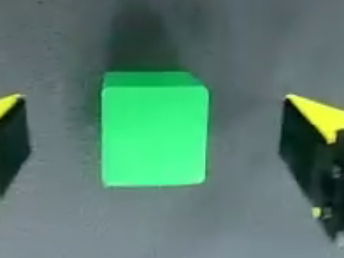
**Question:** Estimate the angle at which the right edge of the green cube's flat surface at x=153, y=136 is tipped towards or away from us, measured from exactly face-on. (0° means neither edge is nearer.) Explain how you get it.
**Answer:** Normal (right, down, forward): (0.11, 0.31, -0.94)
Result: Away from us by 4 degrees

